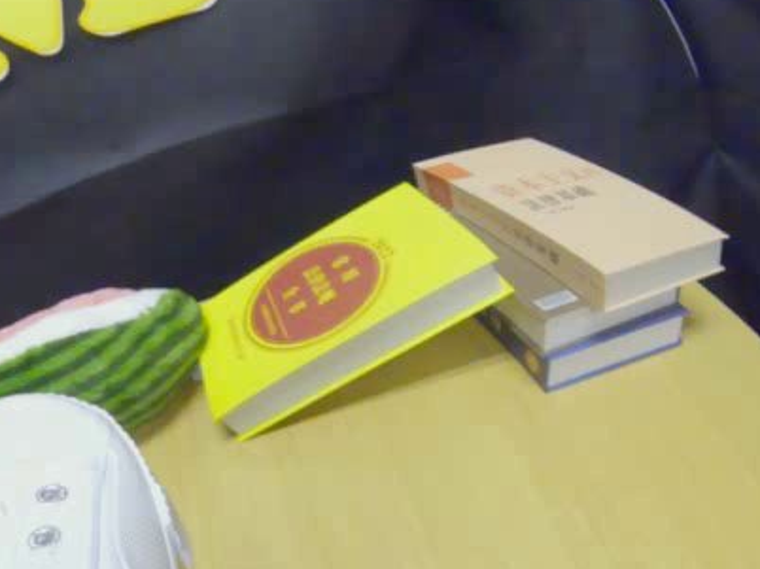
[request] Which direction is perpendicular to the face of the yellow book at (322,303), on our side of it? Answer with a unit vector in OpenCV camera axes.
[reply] x=-0.45, y=-0.66, z=-0.60
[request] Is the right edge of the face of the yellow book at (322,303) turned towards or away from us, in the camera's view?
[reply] Towards.
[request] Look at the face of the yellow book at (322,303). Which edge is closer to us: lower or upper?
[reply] Lower.
